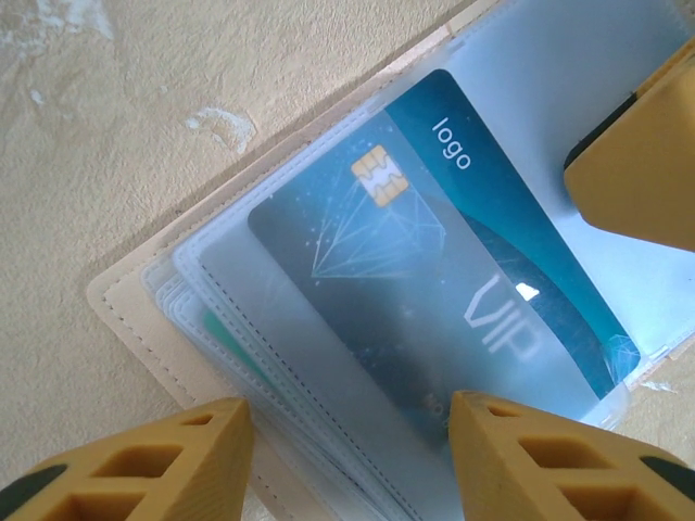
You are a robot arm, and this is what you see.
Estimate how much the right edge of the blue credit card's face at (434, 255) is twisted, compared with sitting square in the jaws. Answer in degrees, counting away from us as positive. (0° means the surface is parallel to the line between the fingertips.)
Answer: 7
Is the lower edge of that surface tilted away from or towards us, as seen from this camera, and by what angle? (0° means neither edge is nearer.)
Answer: away from us by 2°
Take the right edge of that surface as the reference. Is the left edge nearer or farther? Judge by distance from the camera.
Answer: nearer
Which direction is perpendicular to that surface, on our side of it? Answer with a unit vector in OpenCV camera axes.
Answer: (0.13, 0.05, -0.99)
